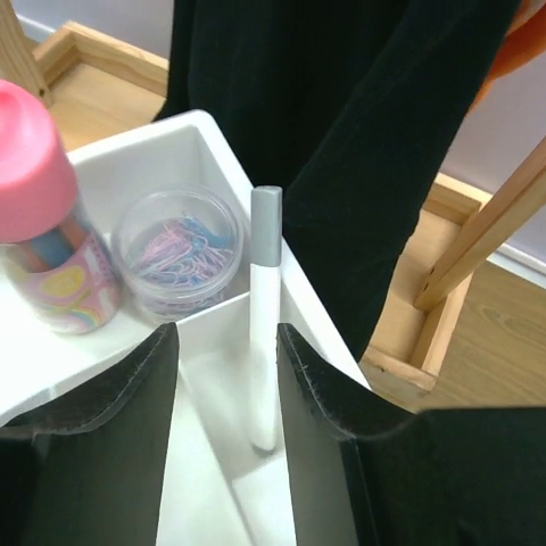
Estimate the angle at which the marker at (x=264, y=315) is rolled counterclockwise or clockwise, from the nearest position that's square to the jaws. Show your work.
Ends: upper (x=267, y=187); lower (x=261, y=450)
Axis, lower to upper (right, down, forward): [0.03, -0.94, -0.35]
Fingers: [-0.05, -0.76, 0.65]
Result: 1° CW
